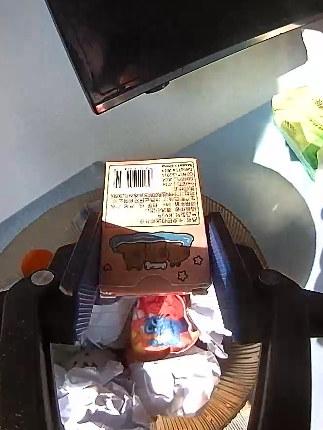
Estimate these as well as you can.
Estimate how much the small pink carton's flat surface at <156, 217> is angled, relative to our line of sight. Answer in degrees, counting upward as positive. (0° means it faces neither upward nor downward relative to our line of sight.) 22
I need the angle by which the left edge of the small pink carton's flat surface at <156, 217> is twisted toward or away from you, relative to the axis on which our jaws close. away by 4°
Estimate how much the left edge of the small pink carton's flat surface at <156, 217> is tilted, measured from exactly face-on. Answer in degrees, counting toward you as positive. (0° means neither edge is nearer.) -3
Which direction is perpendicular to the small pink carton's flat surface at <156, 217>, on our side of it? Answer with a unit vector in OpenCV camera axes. x=-0.04, y=-0.38, z=-0.92
